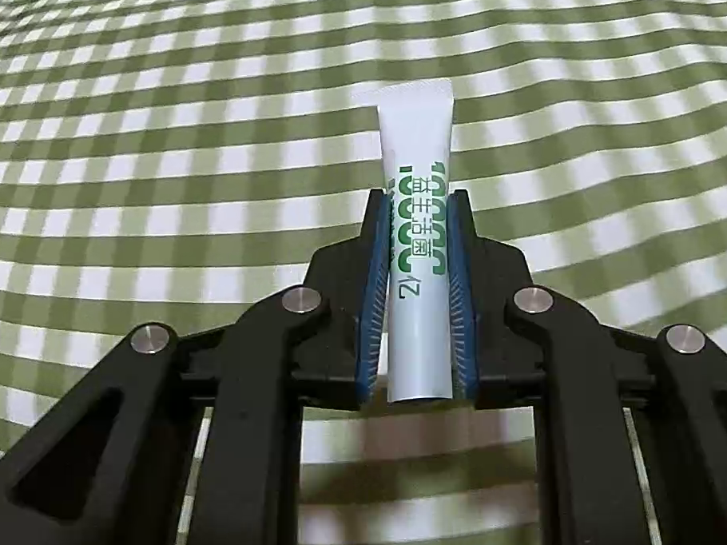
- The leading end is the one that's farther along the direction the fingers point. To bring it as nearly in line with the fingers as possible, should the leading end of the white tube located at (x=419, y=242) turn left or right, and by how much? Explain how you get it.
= Ends: upper (x=419, y=80); lower (x=419, y=403)
Axis, lower to upper (right, down, forward): (0.06, -0.93, 0.37)
Fingers: (0.09, -0.60, 0.79)
Result: 0°.
